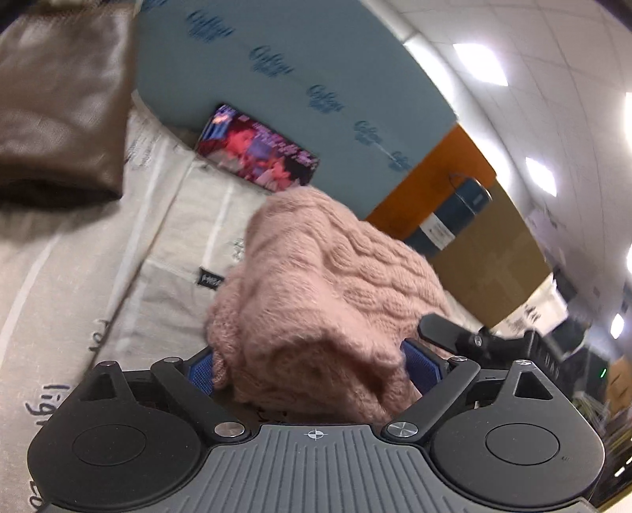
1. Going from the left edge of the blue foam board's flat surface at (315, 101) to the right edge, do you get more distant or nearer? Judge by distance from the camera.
more distant
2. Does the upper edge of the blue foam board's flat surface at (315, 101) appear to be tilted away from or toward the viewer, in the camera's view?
toward
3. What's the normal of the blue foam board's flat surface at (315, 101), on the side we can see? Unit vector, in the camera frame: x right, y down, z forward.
x=0.34, y=0.67, z=-0.66
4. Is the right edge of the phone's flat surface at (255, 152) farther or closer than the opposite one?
farther
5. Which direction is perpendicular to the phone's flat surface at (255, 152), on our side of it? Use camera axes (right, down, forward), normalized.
x=0.58, y=0.29, z=-0.76
